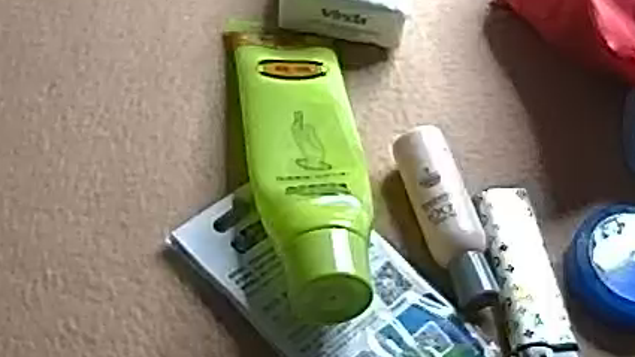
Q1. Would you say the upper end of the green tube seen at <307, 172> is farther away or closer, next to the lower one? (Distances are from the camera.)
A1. farther away

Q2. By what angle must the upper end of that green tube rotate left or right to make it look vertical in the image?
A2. turn it 11° right

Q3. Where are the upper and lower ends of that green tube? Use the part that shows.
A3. <276, 20> and <336, 324>

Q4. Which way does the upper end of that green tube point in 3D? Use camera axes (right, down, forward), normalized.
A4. (-0.14, -0.68, 0.72)

